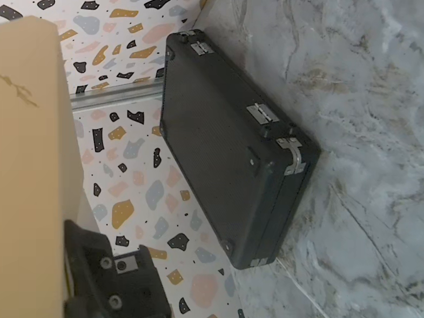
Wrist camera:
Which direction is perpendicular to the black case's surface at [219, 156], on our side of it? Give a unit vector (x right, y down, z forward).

(-0.89, 0.19, -0.41)

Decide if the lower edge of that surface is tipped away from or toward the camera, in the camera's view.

away

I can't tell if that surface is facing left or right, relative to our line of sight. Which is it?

left

